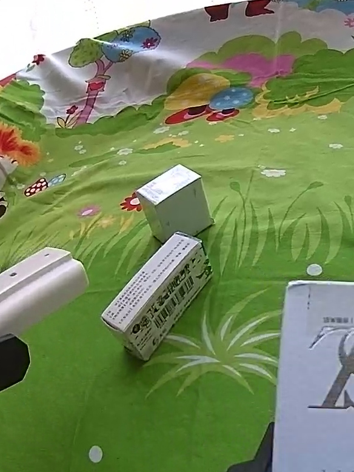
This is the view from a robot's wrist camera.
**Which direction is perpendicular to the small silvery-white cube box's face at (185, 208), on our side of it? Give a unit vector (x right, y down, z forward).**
(0.51, 0.40, -0.76)

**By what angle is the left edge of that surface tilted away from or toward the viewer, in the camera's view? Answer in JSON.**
{"direction": "toward", "degrees": 34}

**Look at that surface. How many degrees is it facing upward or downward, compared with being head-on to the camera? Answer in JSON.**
{"direction": "down", "degrees": 25}

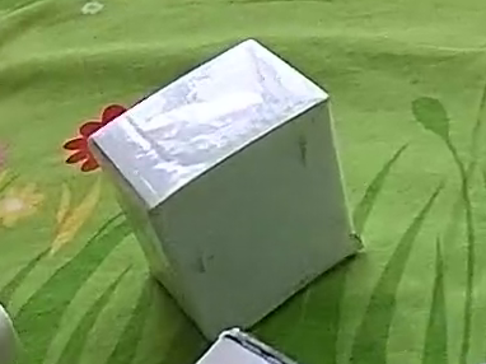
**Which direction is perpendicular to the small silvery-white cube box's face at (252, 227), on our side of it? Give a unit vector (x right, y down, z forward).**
(0.49, 0.47, -0.74)

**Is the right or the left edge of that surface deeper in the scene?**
right

